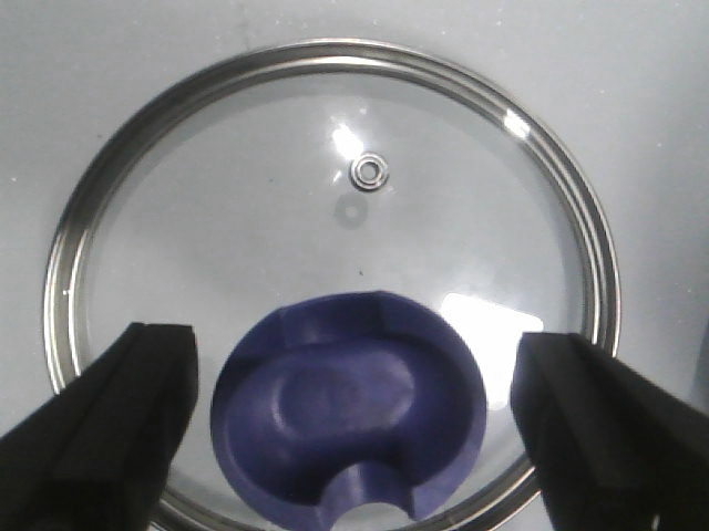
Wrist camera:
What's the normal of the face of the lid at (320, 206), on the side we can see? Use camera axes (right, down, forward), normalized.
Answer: x=0.09, y=0.26, z=-0.96
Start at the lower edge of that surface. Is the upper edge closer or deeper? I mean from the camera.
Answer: Closer.
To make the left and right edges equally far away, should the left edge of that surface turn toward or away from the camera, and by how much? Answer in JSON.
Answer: {"turn": "away", "degrees": 2}
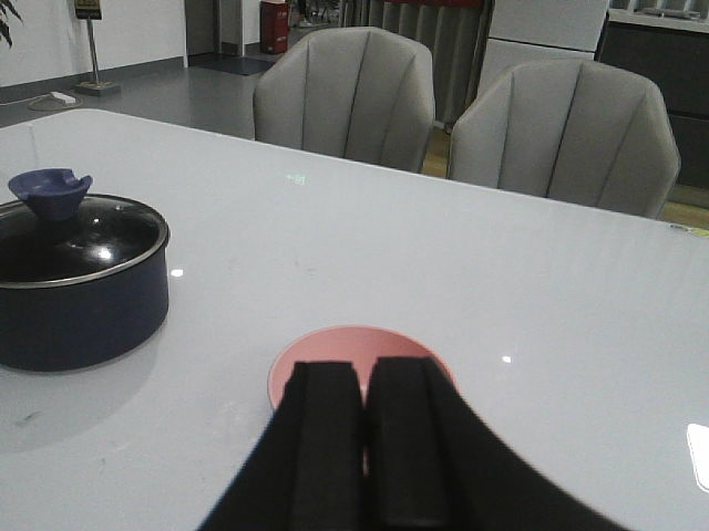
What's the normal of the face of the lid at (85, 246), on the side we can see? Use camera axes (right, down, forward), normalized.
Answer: x=0.15, y=-0.80, z=-0.58
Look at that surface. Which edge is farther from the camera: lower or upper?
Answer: Upper.
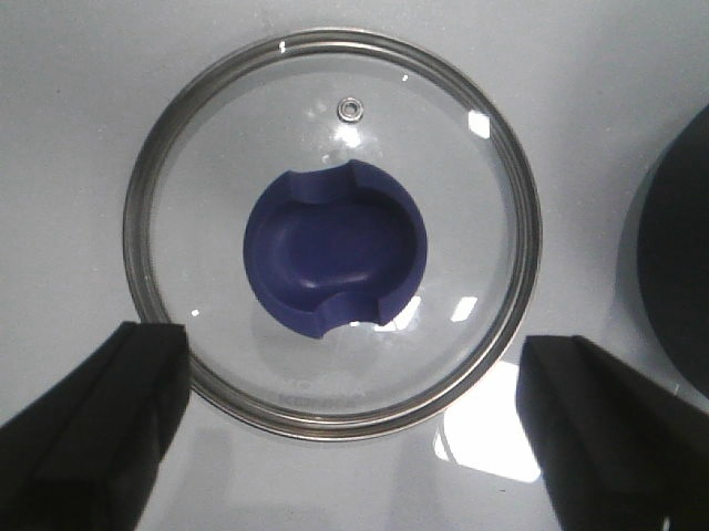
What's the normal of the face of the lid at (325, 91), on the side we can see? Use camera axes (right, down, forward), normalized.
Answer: x=0.05, y=0.11, z=-0.99
